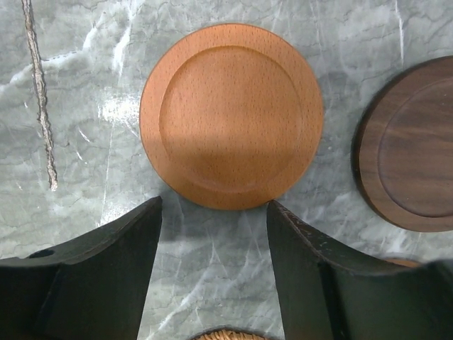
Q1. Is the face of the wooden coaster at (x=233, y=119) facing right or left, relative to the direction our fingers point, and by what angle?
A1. 1 deg left

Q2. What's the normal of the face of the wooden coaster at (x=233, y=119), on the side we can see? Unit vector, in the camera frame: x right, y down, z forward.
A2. x=-0.01, y=0.23, z=-0.97

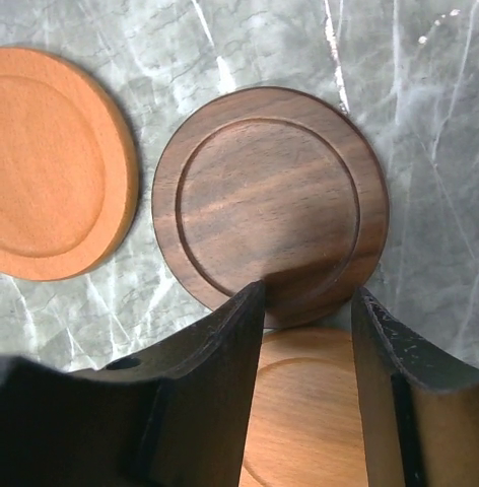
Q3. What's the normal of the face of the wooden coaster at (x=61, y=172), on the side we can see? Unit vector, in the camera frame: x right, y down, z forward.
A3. x=-0.34, y=0.19, z=-0.92

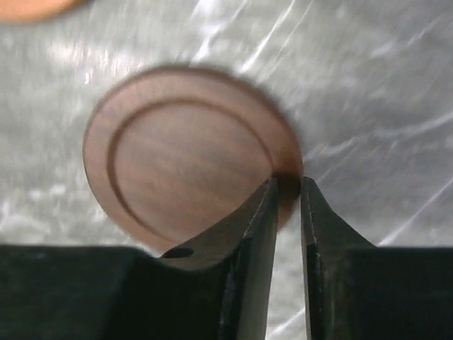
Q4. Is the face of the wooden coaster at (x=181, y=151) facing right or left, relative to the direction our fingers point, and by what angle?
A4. 1 deg right

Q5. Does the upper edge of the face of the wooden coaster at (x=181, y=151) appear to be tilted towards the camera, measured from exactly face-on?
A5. Yes

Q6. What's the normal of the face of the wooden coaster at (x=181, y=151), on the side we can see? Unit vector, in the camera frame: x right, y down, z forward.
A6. x=-0.18, y=0.49, z=-0.85

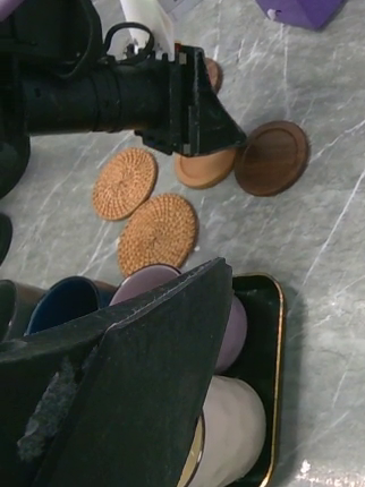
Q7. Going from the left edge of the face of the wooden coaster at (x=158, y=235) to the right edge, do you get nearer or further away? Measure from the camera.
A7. Nearer

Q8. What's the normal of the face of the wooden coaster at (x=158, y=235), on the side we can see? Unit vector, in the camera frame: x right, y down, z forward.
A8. x=-0.67, y=-0.30, z=-0.68

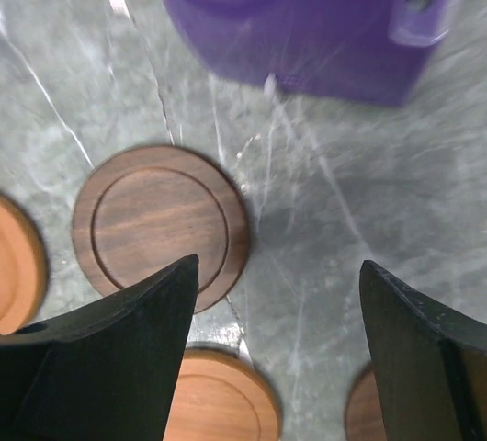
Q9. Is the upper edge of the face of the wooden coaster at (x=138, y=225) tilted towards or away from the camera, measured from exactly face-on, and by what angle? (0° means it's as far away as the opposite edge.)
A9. 5 deg towards the camera

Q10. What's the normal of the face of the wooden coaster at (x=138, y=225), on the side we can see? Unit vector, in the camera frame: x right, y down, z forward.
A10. x=-0.03, y=0.06, z=-1.00

